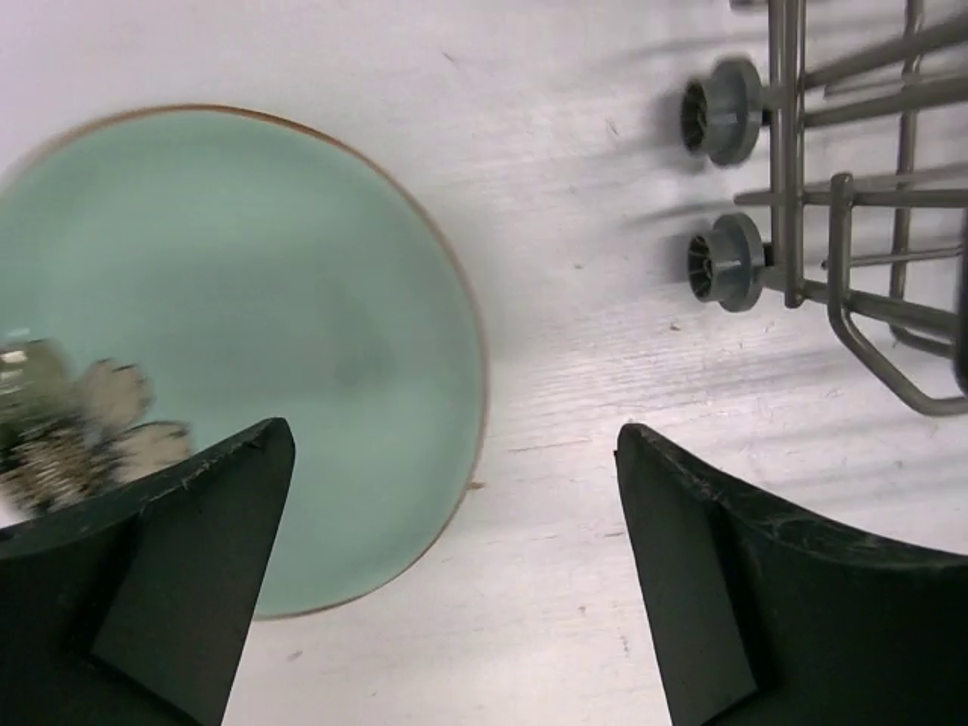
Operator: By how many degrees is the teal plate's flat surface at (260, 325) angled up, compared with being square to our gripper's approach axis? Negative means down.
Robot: 37
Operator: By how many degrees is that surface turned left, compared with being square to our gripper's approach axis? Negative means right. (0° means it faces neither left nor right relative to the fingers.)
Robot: -2
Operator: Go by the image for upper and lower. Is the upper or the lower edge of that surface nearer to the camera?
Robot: the upper edge
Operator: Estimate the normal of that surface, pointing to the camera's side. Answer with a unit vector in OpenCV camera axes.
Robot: [0.04, 0.23, -0.97]
